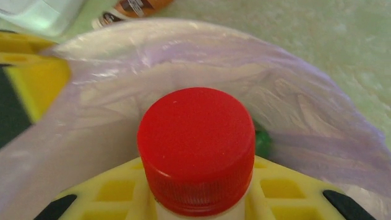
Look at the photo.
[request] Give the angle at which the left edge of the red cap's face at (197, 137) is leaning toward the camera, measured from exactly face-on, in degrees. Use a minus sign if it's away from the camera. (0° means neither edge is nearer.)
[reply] -4
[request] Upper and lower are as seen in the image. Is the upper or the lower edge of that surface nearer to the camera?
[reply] the lower edge
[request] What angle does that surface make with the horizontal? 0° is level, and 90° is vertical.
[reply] 37°
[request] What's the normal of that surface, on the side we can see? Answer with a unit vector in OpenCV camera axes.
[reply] (-0.06, -0.68, -0.73)
